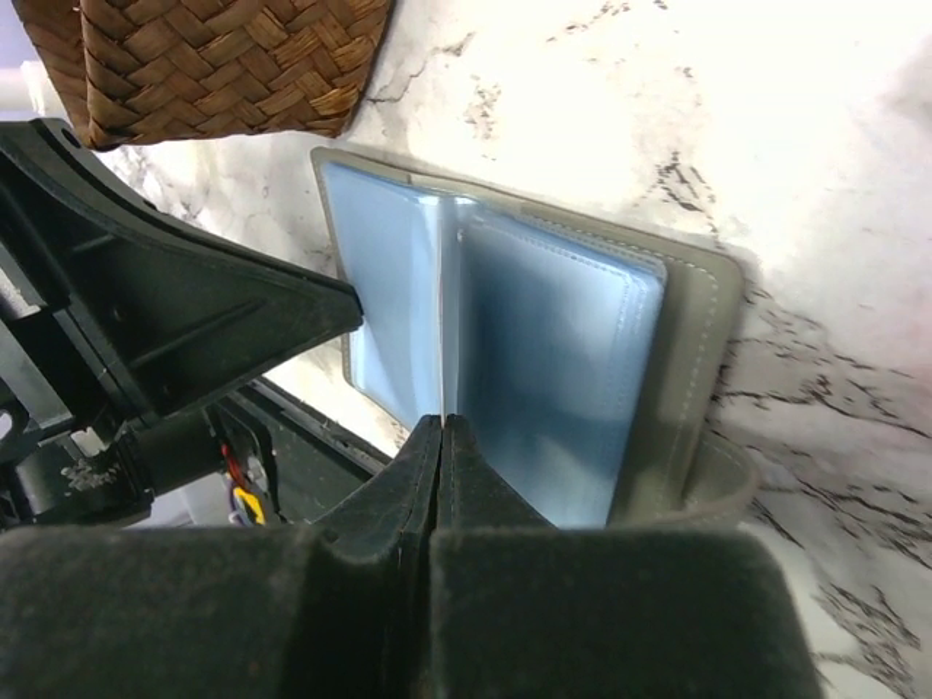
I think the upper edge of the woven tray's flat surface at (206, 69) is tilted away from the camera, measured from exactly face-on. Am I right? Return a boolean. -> False
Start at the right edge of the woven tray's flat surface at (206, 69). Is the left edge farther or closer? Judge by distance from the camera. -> Closer.
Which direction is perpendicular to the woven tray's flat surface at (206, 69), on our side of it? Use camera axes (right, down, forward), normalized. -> [0.51, 0.84, -0.19]
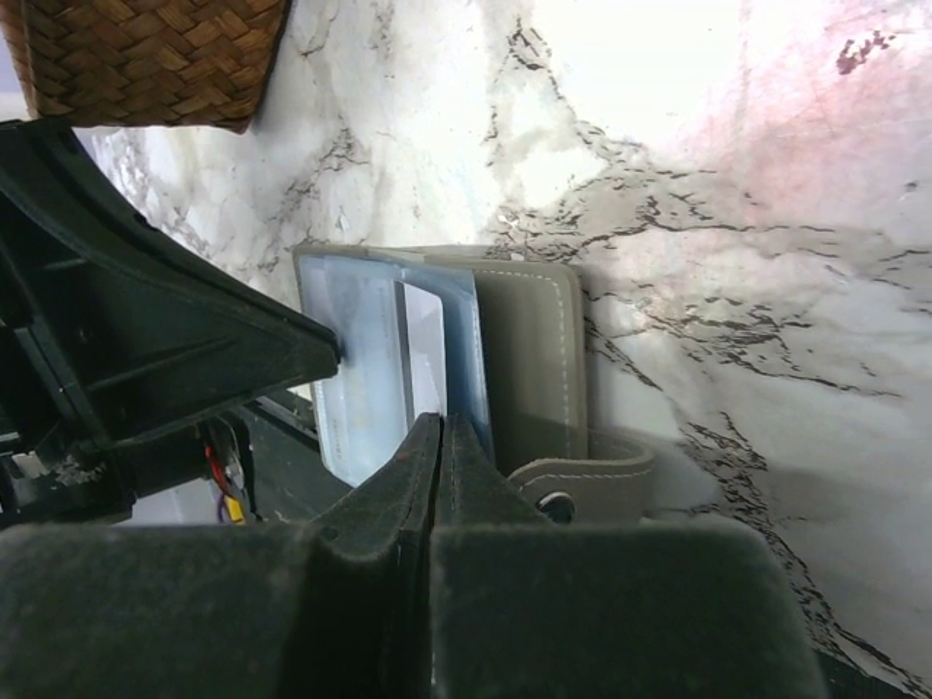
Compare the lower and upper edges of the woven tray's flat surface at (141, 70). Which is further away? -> The lower edge.
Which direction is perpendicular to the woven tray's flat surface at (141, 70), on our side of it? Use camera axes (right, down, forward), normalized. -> [0.39, 0.90, -0.18]
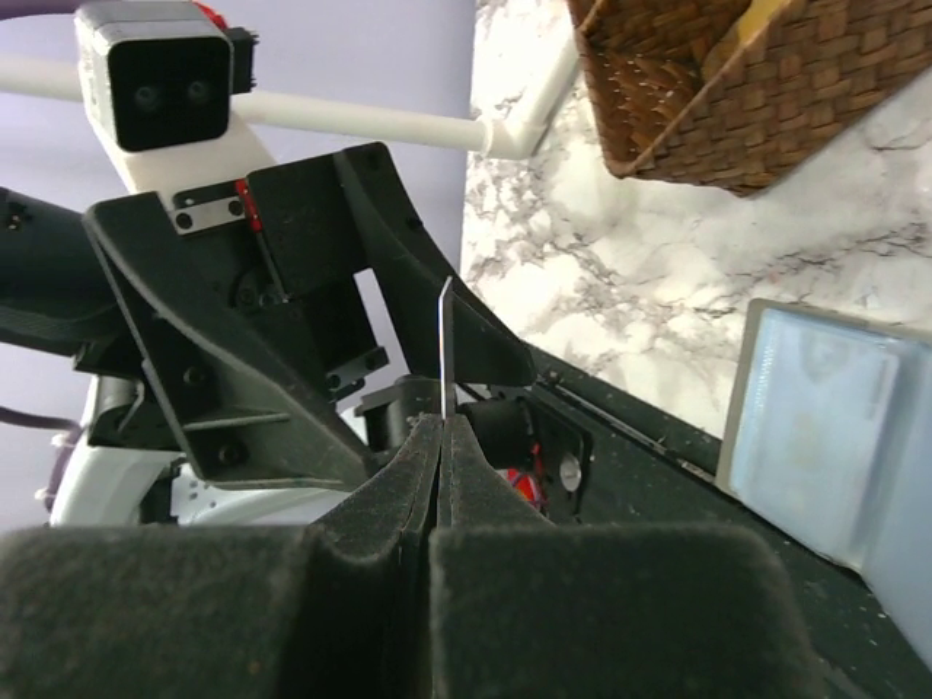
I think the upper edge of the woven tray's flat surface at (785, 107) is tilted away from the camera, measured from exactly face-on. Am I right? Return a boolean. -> False
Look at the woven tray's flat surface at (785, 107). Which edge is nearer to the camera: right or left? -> The left edge.
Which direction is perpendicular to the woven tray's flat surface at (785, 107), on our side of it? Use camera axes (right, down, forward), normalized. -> [0.08, 0.95, -0.31]
